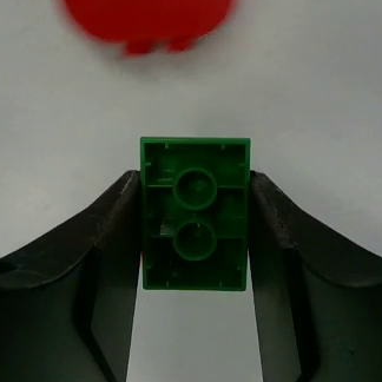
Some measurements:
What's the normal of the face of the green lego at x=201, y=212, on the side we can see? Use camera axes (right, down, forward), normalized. (0.06, 0.18, -0.98)
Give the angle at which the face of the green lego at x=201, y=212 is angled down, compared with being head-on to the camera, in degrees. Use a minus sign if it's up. 13
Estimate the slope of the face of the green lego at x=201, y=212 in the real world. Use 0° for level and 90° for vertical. 8 degrees
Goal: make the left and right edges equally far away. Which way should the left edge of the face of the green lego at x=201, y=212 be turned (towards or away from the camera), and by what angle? Turn it away from the camera by 5 degrees
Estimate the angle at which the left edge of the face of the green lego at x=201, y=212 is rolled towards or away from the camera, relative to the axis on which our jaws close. Towards by 5 degrees
